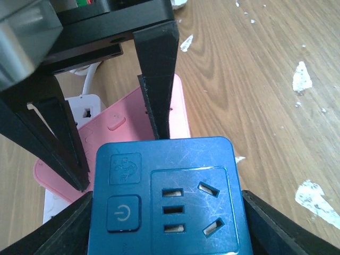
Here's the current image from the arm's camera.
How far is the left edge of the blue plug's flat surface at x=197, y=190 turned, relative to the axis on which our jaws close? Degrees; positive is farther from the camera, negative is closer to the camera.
0
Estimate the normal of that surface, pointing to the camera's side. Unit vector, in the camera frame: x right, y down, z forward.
x=-0.01, y=-0.41, z=-0.91
